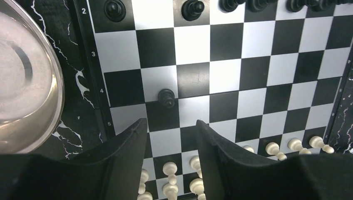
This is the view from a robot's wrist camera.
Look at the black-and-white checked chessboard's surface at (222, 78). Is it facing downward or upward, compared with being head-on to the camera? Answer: down
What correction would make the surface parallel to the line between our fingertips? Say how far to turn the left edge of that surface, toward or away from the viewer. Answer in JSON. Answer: {"turn": "away", "degrees": 11}
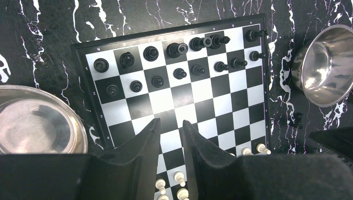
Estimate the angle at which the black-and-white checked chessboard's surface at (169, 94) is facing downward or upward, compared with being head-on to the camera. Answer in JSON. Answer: {"direction": "down", "degrees": 10}
